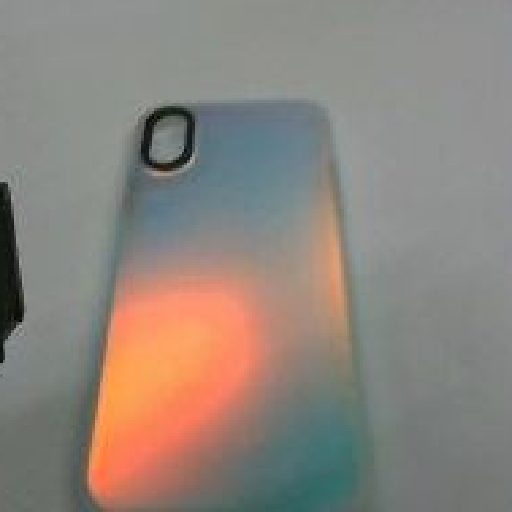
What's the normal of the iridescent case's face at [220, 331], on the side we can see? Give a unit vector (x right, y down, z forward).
[-0.01, -0.52, -0.85]
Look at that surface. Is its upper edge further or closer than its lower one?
further
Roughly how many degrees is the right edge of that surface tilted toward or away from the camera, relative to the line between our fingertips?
0°
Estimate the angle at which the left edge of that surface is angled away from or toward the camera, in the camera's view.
3° away
